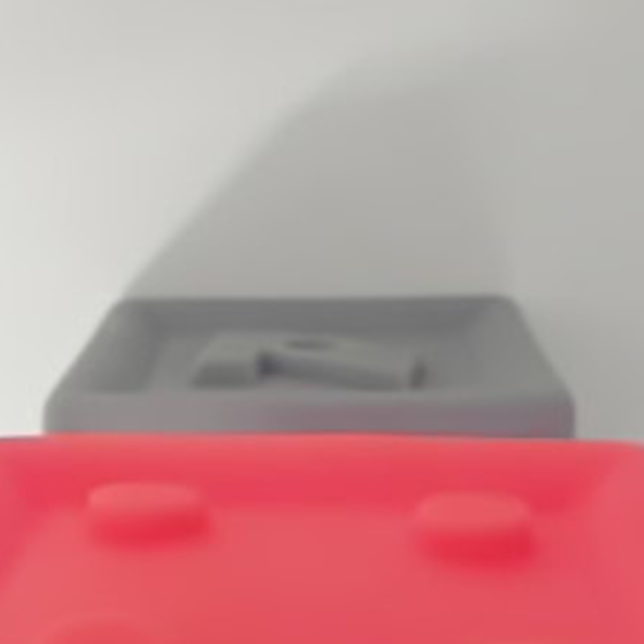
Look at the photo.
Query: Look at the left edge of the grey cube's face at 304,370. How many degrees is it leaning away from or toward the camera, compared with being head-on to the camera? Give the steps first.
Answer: Normal (right, down, forward): [-0.01, -0.98, -0.20]
Result: Away by 3 degrees.
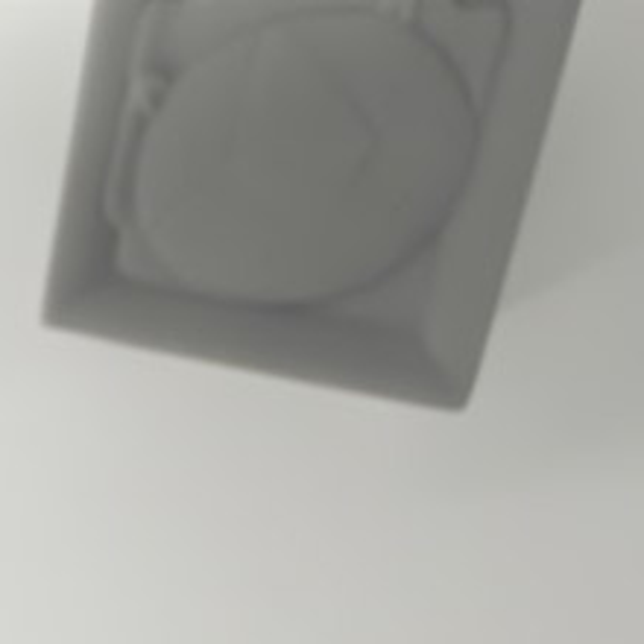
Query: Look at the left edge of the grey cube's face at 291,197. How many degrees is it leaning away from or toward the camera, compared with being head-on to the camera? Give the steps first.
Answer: Normal (right, down, forward): [0.08, 0.06, -1.00]
Result: Toward by 3 degrees.
